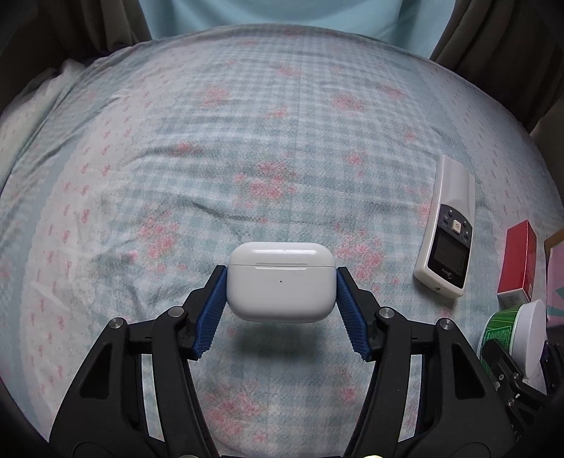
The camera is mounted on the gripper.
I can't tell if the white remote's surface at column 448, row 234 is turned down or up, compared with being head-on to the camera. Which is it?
Up

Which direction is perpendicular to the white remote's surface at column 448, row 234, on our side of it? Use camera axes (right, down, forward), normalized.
x=0.01, y=-0.35, z=-0.94

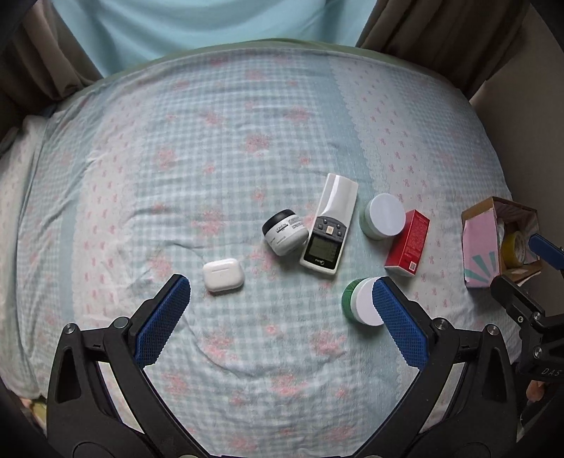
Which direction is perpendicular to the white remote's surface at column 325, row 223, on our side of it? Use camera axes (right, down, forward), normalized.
x=0.05, y=-0.20, z=-0.98

